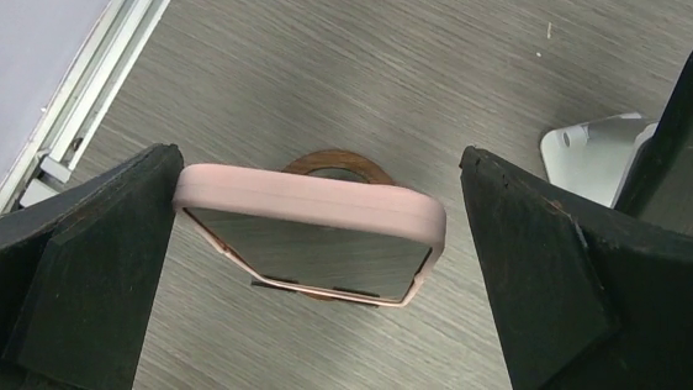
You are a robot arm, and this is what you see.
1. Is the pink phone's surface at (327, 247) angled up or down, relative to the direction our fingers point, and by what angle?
Down by 12°.
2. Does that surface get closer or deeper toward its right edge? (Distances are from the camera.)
Closer.
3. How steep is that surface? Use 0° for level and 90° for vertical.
70°.
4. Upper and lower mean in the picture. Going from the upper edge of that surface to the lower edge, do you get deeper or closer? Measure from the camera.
Deeper.
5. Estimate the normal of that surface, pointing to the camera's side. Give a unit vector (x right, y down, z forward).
x=-0.15, y=0.95, z=-0.29
